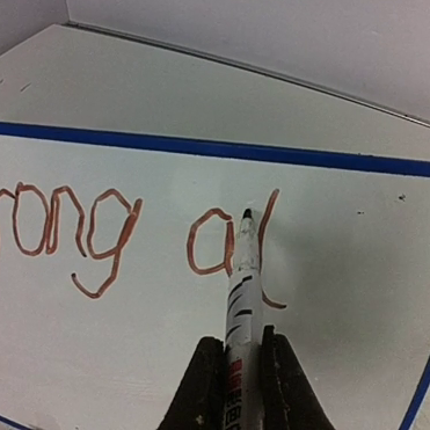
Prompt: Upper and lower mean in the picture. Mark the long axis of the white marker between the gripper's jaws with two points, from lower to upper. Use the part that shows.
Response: (x=240, y=429) and (x=246, y=209)

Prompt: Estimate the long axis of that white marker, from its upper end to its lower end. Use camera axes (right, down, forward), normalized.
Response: [-0.08, 0.52, -0.85]

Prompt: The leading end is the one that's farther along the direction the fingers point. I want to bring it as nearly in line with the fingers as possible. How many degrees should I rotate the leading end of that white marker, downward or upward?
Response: Turn it upward by 4 degrees.

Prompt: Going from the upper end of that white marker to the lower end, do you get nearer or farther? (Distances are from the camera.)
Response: Nearer.

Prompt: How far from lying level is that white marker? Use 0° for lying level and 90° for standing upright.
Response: 19 degrees.

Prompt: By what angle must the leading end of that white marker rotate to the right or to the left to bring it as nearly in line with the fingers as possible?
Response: Turn it to the left by 2 degrees.

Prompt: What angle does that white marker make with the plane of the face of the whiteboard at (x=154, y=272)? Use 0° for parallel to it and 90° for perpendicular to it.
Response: 78 degrees.

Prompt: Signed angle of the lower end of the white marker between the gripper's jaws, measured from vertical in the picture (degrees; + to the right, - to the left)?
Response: -2

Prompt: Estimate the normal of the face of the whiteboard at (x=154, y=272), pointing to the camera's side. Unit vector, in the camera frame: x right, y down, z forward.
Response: [-0.16, 0.34, -0.93]

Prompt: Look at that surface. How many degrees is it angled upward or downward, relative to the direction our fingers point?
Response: Upward by 15 degrees.

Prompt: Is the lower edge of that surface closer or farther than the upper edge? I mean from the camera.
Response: Farther.

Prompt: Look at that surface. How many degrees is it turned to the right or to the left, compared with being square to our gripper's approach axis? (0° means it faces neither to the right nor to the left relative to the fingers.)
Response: To the left by 6 degrees.

